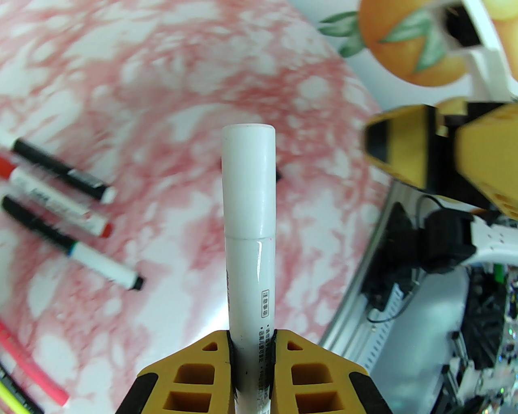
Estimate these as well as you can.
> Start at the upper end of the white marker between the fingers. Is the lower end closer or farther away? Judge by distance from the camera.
farther away
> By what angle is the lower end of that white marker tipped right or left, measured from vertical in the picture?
0 deg
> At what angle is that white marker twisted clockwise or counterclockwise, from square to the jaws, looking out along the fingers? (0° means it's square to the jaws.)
counterclockwise by 1 deg
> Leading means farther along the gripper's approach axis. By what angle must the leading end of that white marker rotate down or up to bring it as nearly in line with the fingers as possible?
turn it down by 70 deg
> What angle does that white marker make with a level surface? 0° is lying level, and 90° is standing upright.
19 deg
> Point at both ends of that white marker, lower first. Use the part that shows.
x=251, y=413 and x=248, y=124
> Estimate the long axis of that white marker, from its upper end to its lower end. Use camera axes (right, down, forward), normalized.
[0.00, 0.99, 0.12]
